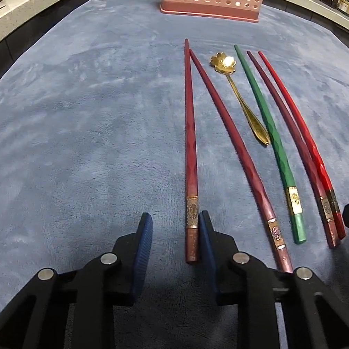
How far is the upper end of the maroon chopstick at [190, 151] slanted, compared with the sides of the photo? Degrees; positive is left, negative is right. 2
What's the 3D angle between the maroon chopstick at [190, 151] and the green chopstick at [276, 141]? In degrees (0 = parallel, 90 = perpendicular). 2 degrees
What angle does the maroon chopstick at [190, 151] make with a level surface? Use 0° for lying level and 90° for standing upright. 0 degrees
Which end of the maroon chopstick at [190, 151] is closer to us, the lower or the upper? The lower end
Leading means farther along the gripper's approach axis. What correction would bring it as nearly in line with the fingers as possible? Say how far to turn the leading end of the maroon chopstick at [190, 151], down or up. Turn it 43 degrees down
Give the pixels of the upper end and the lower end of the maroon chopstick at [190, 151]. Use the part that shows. [186, 39] and [192, 263]
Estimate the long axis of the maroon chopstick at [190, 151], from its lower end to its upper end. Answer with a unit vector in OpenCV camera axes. x=0.02, y=-0.88, z=0.48
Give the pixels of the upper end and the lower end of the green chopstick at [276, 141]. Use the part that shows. [234, 45] and [301, 243]
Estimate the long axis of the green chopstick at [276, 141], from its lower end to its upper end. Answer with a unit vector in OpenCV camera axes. x=-0.01, y=-0.87, z=0.49
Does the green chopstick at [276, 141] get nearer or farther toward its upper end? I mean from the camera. Farther
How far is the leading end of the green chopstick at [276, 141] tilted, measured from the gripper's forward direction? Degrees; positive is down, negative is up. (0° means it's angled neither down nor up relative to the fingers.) -42
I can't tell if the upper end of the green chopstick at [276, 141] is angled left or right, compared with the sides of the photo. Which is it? Left
